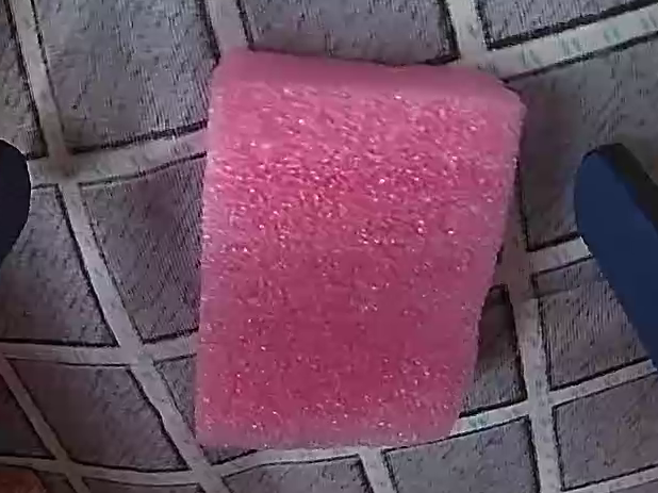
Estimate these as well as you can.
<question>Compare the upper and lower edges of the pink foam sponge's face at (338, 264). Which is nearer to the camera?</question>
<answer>Upper</answer>
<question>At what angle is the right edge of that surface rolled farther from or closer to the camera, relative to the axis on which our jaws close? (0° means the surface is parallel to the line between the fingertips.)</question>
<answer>Closer by 3 degrees</answer>
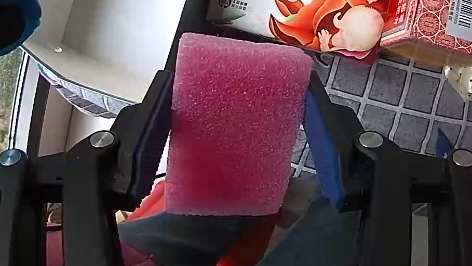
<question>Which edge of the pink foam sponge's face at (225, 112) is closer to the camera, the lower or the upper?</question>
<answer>Upper</answer>
